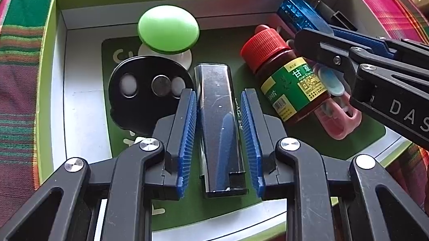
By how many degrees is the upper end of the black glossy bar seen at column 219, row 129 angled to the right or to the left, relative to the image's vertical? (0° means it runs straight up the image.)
to the left by 6 degrees
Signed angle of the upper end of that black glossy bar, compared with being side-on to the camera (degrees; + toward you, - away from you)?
-21
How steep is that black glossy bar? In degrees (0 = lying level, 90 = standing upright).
1 degree
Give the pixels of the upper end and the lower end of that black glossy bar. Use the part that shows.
column 212, row 62 and column 226, row 196
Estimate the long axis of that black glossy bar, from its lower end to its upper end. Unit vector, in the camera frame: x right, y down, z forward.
x=-0.08, y=-0.93, z=0.37
